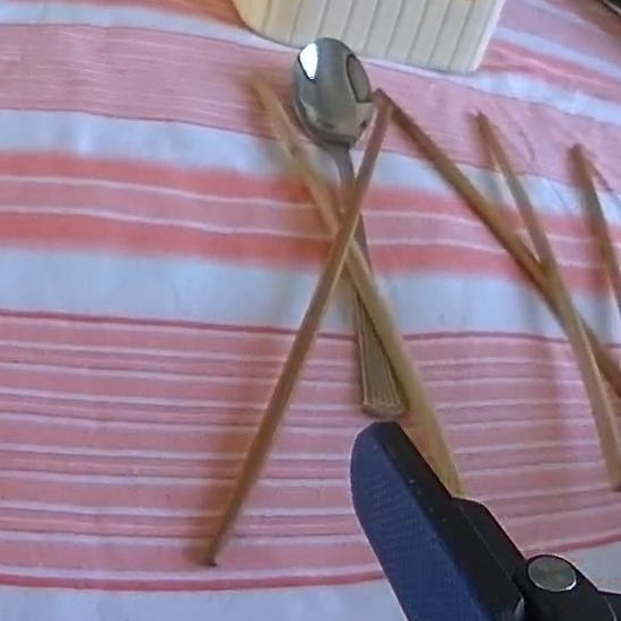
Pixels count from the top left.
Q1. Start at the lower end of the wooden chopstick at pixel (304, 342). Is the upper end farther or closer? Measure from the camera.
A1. Farther.

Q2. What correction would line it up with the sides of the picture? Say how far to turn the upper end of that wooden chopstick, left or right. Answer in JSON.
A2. {"turn": "left", "degrees": 22}

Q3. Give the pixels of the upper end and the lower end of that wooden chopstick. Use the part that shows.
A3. (385, 113) and (205, 563)

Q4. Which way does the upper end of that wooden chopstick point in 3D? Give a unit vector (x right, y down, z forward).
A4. x=0.26, y=-0.65, z=0.71

